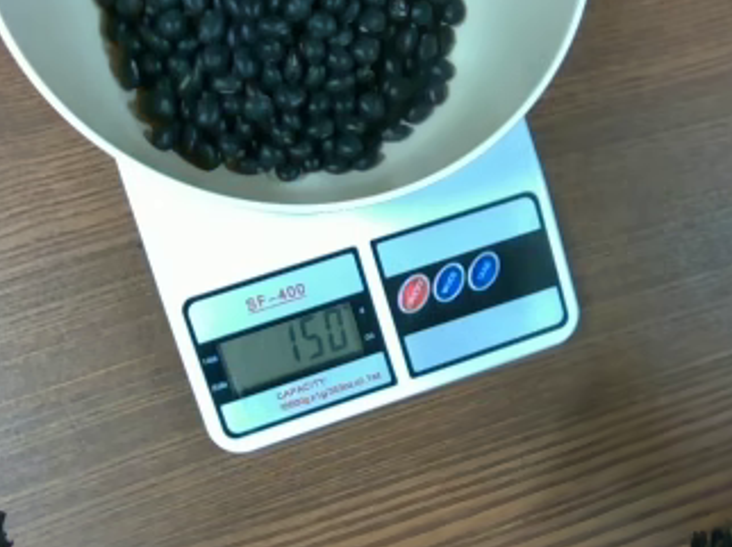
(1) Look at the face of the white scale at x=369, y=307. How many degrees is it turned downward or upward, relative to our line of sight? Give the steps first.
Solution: Normal (right, down, forward): x=0.14, y=0.06, z=-0.99
Result: downward by 6 degrees
